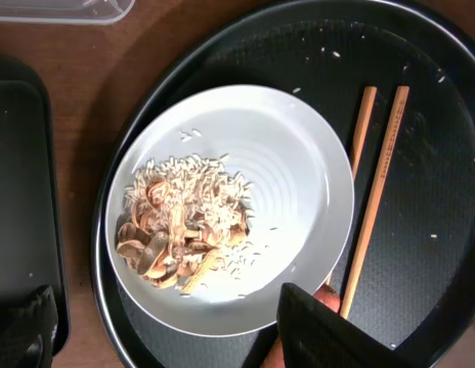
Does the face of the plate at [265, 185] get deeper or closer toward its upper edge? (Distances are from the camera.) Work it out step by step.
Normal (right, down, forward): x=0.40, y=0.22, z=-0.89
Result: closer
